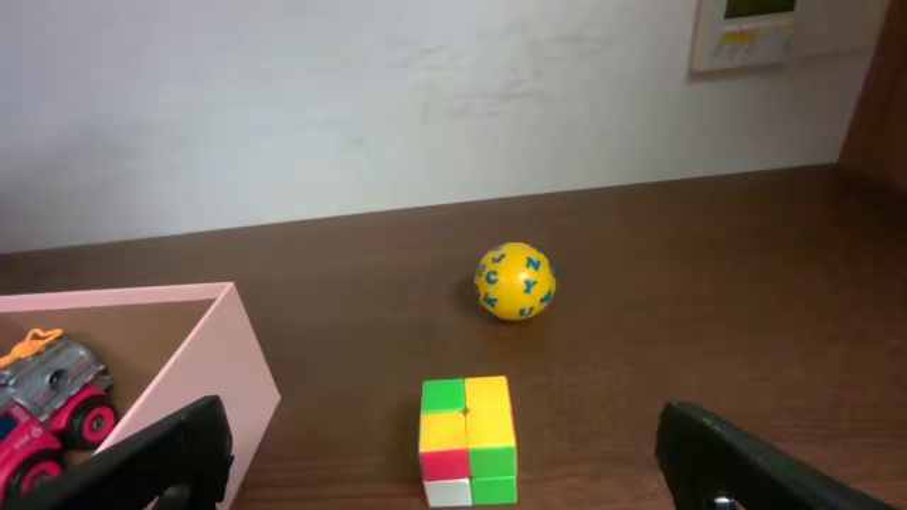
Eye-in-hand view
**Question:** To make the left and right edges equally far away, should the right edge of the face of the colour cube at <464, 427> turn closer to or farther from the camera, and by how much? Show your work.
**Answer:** Normal (right, down, forward): (-0.09, -0.86, -0.49)
Result: Turn it farther from the camera by 6°

